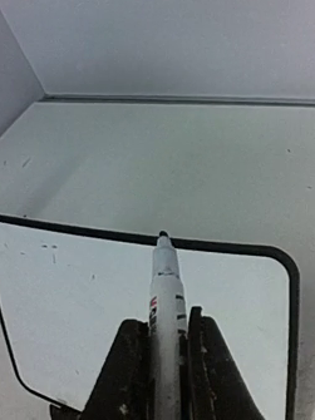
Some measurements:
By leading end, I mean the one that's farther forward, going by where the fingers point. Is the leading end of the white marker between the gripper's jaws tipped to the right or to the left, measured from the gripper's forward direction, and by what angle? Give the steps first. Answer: Ends: upper 168,232; lower 166,419
Axis, lower to upper (right, down, forward): [0.03, -0.40, 0.92]
Fingers: [0.01, -0.62, 0.79]
Result: 1 deg to the right.
